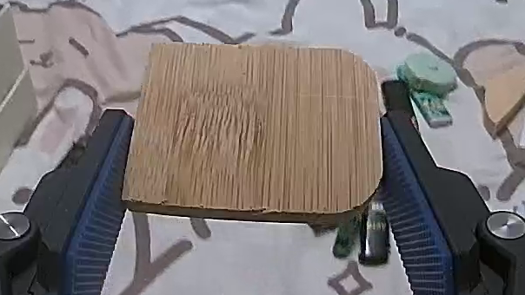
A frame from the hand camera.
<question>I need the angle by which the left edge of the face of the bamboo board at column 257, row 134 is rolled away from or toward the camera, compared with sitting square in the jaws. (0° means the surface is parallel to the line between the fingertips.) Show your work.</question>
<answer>Normal (right, down, forward): (0.00, -0.39, -0.92)
Line between the fingertips: (1.00, 0.00, 0.01)
Result: Away from the camera by 1°.</answer>
